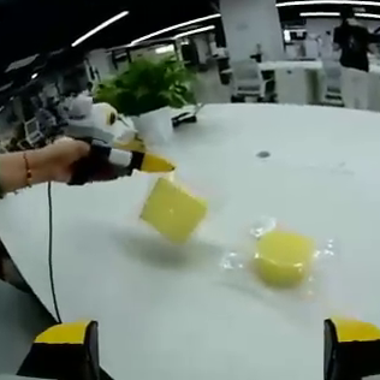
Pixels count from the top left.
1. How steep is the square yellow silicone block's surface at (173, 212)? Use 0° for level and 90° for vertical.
64 degrees
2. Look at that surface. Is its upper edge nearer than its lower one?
yes
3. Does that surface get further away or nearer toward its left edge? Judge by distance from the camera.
further away
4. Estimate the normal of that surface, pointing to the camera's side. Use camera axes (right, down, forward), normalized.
x=-0.14, y=0.09, z=-0.99
